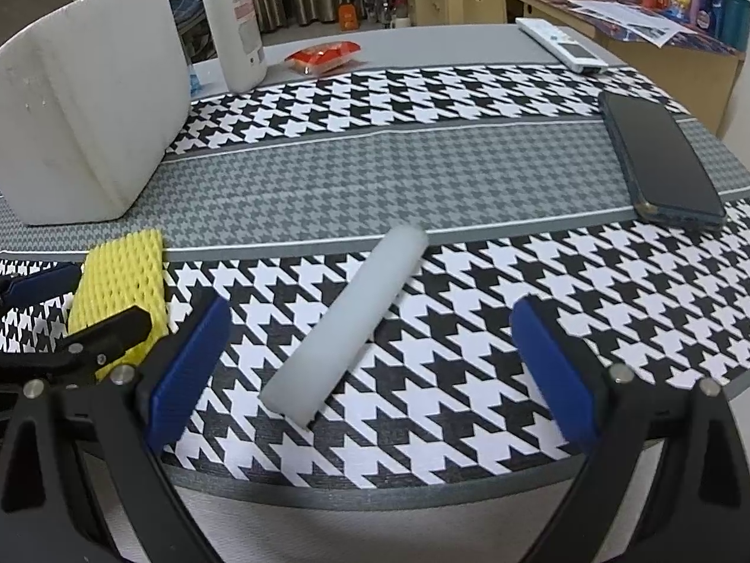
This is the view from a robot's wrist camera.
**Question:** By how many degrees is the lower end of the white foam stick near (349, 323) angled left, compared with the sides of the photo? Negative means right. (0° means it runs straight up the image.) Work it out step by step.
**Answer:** Ends: lower (275, 416); upper (419, 227)
Result: 37

